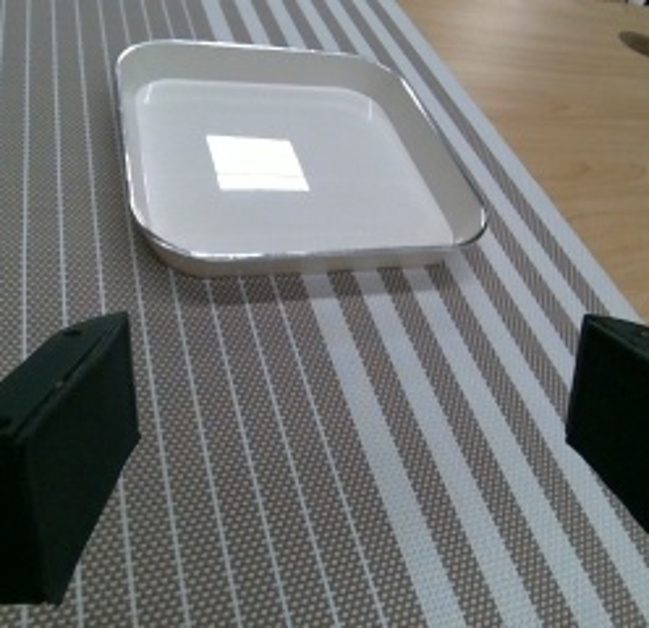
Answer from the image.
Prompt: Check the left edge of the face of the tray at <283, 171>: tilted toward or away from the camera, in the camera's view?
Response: toward

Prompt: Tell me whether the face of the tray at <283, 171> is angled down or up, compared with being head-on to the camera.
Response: up

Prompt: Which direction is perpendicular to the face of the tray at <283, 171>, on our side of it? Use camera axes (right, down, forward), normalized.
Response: (0.23, -0.61, -0.76)

